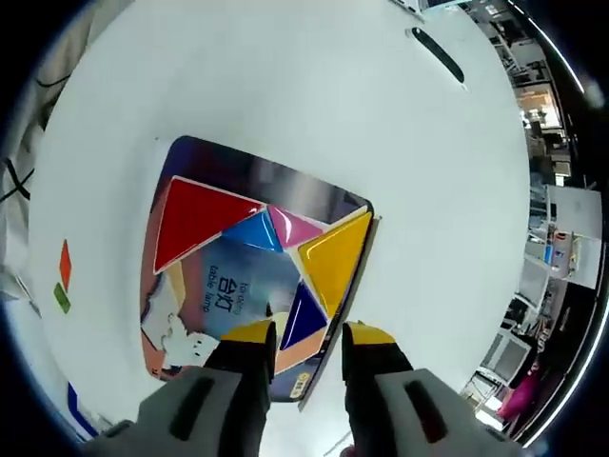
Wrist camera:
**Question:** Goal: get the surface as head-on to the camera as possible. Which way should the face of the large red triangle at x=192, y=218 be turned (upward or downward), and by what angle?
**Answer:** Turn it 2 degrees up

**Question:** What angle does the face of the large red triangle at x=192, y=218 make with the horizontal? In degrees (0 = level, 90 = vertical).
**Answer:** 2 degrees

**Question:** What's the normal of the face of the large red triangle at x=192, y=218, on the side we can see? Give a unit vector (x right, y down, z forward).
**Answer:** (0.29, 0.09, -0.95)

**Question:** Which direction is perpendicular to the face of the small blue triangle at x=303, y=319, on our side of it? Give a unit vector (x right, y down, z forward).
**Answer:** (0.26, 0.08, -0.96)

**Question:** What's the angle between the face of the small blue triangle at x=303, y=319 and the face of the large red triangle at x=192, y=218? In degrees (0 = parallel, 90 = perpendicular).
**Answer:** 2 degrees

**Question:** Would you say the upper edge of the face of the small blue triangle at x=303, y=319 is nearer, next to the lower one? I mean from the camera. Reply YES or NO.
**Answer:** YES

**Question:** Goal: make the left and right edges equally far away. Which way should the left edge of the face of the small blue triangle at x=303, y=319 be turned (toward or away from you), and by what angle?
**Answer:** Turn it 17 degrees away from me

